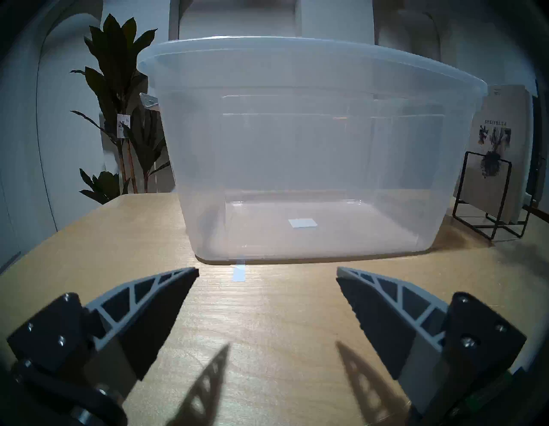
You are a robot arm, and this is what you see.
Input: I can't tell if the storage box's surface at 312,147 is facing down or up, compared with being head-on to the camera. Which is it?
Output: Down.
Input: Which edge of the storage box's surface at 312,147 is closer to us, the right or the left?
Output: Left.
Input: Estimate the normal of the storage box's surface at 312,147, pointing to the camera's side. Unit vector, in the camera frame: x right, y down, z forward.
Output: [0.08, 0.47, -0.88]
